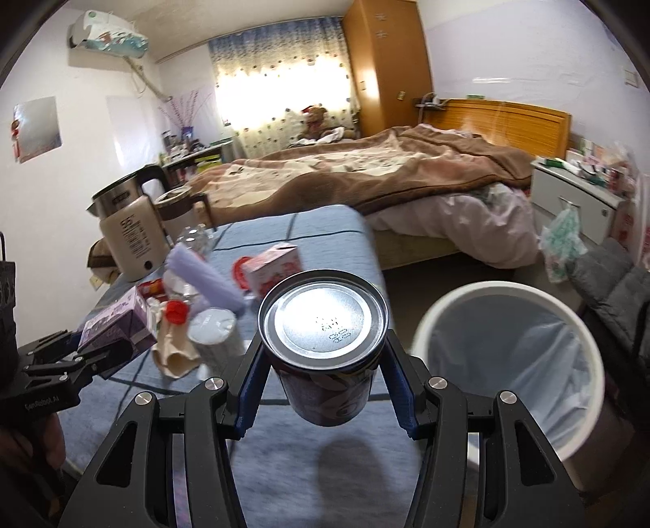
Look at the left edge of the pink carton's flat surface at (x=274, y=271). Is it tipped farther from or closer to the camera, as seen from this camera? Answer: closer
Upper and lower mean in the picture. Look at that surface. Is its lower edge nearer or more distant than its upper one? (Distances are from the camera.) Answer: more distant
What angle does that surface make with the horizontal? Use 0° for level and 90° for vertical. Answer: 84 degrees
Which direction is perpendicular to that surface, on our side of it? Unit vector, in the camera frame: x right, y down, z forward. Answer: x=0.61, y=0.26, z=-0.74
